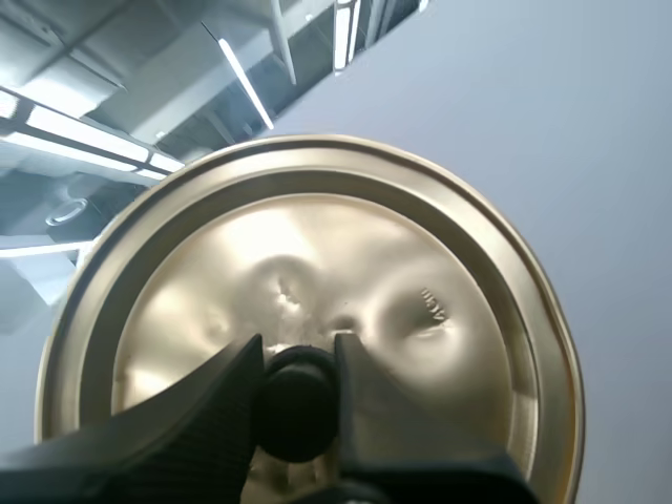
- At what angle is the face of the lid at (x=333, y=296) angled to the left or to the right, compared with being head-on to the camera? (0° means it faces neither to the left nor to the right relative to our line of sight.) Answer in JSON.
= {"direction": "left", "degrees": 5}
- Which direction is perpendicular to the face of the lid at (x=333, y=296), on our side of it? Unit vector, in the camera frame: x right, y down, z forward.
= x=-0.07, y=-0.15, z=-0.99
